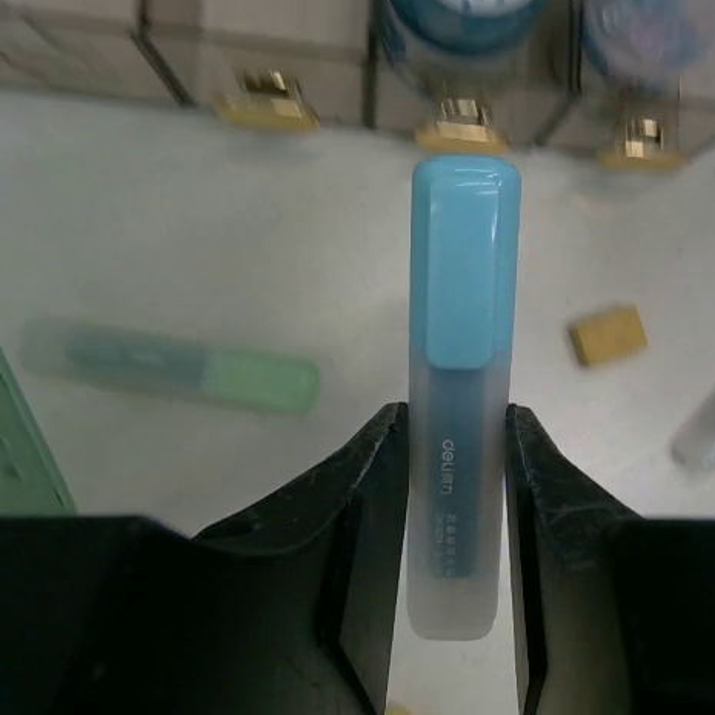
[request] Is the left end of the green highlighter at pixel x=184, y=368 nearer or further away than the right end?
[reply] further away
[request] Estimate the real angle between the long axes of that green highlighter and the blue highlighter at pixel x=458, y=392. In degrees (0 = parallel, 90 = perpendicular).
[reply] 81°
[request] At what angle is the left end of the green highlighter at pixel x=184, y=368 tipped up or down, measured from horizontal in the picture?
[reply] up by 10°
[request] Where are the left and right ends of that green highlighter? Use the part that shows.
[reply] x=22, y=339 and x=319, y=392
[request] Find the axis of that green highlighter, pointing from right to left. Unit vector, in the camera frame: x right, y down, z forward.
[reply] (-0.98, -0.18, 0.13)
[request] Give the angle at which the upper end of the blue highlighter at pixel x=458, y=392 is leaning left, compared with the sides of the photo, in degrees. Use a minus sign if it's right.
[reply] -1
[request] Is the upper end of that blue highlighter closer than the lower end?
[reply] yes
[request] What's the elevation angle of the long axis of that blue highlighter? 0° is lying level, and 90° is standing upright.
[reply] 14°
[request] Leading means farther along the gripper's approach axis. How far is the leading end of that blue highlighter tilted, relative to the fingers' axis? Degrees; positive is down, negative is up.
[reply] -52
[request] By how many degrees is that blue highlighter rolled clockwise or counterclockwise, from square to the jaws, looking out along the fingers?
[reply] clockwise by 2°
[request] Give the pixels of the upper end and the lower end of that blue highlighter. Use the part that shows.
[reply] x=463, y=156 and x=452, y=640
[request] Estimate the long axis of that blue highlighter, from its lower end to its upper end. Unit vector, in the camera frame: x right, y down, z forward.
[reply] (-0.01, -0.97, -0.23)
